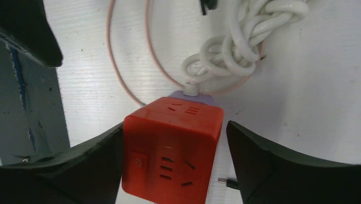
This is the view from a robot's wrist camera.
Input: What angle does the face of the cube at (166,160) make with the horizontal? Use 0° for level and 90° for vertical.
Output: 1 deg.
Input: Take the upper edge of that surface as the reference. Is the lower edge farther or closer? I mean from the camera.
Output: Farther.
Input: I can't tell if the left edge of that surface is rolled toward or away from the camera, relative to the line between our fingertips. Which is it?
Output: Away.
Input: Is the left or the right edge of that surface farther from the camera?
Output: The left edge.
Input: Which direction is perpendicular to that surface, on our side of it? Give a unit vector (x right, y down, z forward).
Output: [-0.19, 0.18, -0.96]
